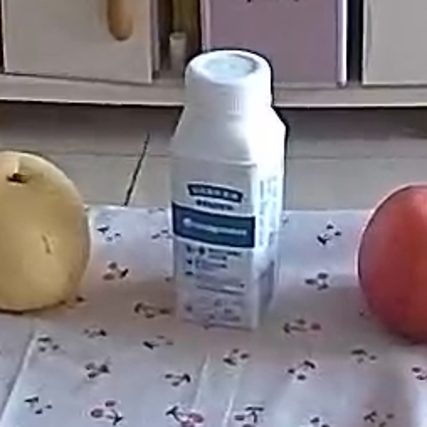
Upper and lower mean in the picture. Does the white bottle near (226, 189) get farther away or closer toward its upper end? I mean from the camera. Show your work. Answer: Ends: upper (231, 50); lower (221, 327)
Axis, lower to upper (right, down, forward): [0.03, -0.90, -0.43]
Result: closer
